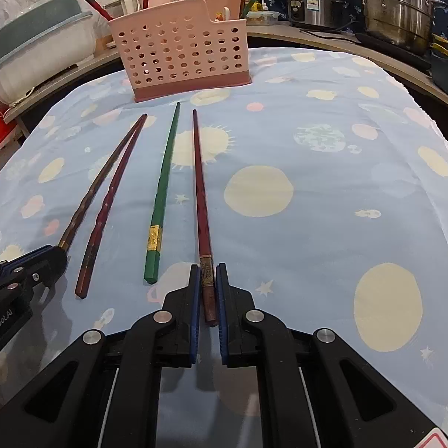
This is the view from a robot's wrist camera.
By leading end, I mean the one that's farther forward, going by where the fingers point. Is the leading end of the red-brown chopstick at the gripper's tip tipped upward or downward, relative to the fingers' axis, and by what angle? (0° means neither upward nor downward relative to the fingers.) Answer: 35 deg upward.
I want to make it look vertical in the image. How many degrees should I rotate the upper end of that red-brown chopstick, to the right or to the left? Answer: Turn it 4 deg to the right.
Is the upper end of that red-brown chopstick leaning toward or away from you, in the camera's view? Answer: Away from me.
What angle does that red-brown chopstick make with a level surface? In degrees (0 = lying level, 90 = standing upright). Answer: 3 deg.
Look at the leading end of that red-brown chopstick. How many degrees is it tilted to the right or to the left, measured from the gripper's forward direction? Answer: 6 deg to the left.
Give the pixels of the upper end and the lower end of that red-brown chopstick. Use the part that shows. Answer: x=194, y=109 and x=211, y=327
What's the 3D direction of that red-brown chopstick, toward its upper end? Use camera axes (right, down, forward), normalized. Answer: x=-0.12, y=-0.78, z=0.61
